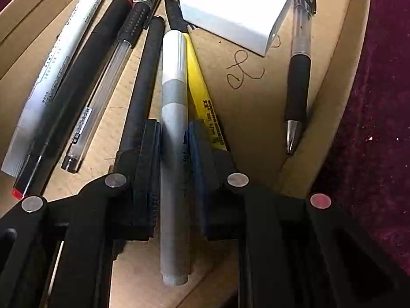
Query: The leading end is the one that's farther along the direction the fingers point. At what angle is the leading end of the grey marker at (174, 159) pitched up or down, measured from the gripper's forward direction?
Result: Up by 43 degrees.
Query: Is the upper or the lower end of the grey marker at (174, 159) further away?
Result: The upper end.
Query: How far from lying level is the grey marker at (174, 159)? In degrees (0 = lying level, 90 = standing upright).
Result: 2 degrees.
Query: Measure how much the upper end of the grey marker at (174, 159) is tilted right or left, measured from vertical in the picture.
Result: 0 degrees.
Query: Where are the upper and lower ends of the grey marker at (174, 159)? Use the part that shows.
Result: (174, 30) and (174, 285)
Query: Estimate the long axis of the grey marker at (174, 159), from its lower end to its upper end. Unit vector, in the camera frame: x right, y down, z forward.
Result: x=-0.04, y=-0.98, z=0.20
